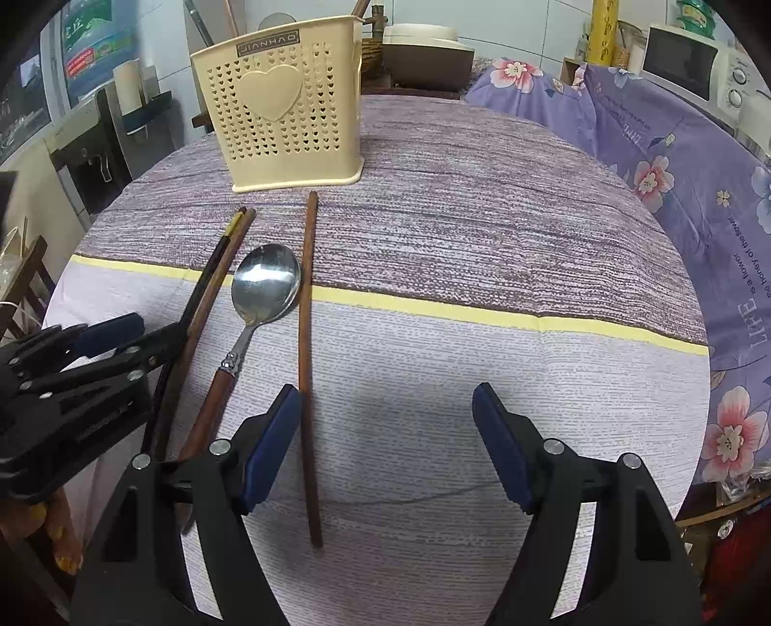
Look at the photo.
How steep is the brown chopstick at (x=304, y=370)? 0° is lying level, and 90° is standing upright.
1°
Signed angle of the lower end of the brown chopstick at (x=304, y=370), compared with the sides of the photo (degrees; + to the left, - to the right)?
-1
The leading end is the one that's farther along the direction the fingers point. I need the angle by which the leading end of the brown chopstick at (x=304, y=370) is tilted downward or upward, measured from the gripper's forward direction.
upward by 39°
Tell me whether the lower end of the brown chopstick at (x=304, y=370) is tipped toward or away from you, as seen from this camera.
toward me
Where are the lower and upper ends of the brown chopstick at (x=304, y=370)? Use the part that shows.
(x=318, y=547) and (x=313, y=190)
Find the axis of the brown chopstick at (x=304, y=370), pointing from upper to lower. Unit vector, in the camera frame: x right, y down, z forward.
x=0.14, y=0.80, z=-0.58
